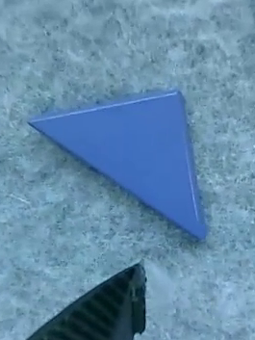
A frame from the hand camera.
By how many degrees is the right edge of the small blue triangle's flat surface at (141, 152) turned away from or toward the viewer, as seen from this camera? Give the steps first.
Normal (right, down, forward): (-0.16, 0.16, -0.97)
Result: 7° toward the viewer.
